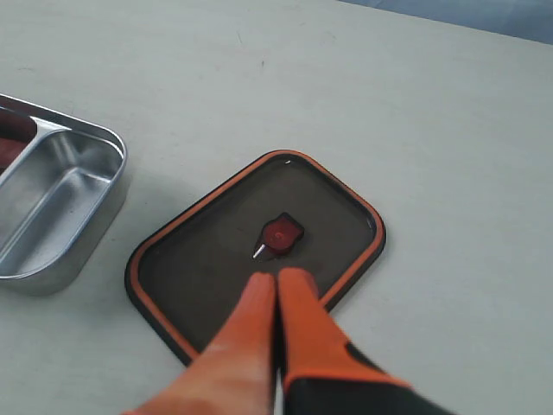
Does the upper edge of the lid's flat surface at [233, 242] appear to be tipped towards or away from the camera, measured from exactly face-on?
Away from the camera
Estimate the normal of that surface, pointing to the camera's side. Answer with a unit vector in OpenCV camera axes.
x=0.11, y=-0.54, z=-0.83
